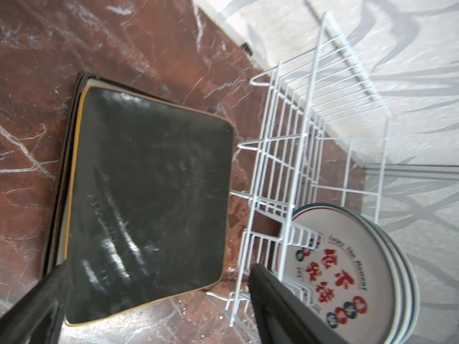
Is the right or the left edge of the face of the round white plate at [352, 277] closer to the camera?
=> Right
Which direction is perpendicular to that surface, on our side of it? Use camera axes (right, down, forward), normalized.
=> x=-0.88, y=-0.25, z=-0.40
